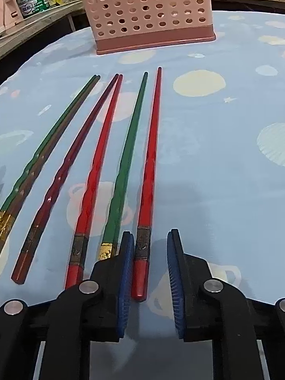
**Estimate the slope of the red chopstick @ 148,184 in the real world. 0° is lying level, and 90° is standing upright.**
1°.

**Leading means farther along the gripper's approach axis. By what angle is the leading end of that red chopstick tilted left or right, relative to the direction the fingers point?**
Right by 4°.

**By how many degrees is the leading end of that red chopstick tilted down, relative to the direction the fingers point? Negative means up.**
-35

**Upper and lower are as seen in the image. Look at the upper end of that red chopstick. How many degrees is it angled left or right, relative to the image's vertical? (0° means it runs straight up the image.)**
Right by 5°.

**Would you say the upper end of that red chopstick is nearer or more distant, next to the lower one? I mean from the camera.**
More distant.

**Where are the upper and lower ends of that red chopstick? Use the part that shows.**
159,67 and 137,301

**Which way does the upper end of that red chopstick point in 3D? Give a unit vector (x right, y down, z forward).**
[0.09, -0.79, 0.61]

